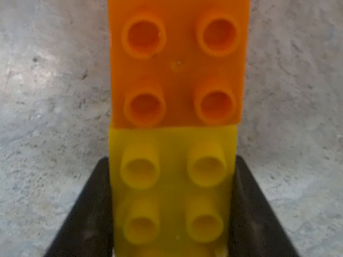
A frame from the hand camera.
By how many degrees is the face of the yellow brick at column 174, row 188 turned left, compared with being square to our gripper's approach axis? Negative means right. -3
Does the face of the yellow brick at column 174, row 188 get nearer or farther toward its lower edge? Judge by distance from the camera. farther
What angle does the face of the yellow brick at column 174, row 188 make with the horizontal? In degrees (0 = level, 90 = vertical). 5°
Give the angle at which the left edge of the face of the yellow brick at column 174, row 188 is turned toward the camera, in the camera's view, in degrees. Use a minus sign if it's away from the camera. 5
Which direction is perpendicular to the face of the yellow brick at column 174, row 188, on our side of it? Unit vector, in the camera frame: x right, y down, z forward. (0.06, 0.54, -0.84)
